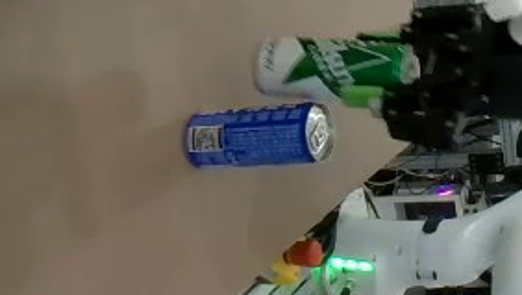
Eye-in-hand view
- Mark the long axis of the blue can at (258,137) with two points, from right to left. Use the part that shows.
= (332,132) and (185,142)
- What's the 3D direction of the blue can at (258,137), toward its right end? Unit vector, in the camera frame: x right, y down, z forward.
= x=0.86, y=-0.05, z=-0.50
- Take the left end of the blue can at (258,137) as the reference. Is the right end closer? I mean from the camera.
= Yes
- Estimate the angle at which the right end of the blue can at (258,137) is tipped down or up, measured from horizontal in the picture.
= 4° up
